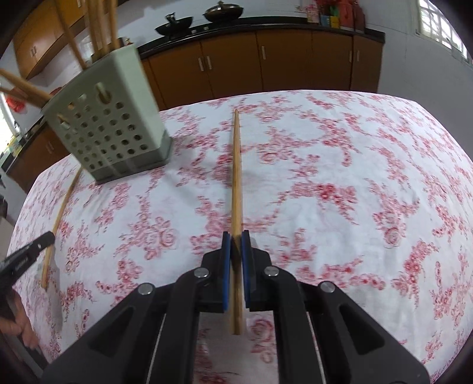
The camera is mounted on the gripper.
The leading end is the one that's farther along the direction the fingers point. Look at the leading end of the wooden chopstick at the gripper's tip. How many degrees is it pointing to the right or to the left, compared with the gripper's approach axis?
0°.
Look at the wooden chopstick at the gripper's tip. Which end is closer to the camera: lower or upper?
Lower.
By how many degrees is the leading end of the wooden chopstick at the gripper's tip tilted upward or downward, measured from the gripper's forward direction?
36° up.
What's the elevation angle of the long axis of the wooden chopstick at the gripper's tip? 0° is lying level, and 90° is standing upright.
0°.
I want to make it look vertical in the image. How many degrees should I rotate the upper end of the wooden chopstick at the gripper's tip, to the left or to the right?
0°.
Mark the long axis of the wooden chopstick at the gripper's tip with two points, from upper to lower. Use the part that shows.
(236, 109) and (236, 334)
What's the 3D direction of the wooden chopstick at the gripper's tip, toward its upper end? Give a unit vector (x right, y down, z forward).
x=0.00, y=-0.78, z=0.63
